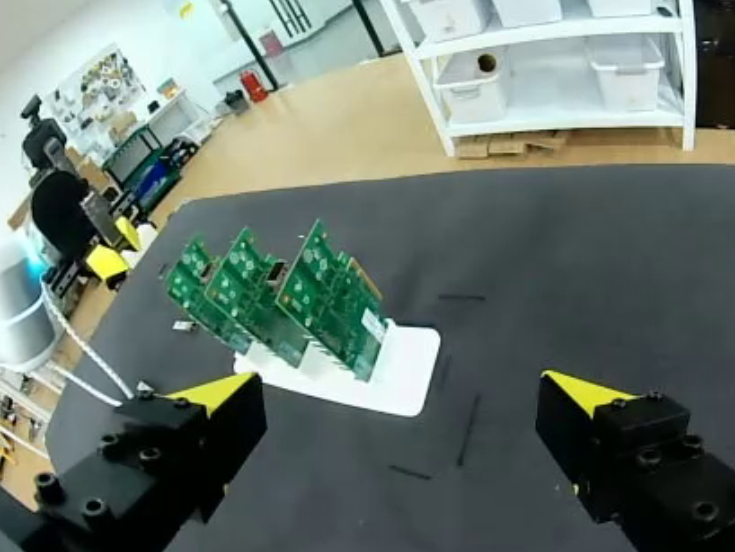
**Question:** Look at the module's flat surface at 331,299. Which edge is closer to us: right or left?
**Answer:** left

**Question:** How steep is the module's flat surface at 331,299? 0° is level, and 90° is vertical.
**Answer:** 88°

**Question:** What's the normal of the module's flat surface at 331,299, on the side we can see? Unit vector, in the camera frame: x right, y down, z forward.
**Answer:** x=0.84, y=0.04, z=-0.54

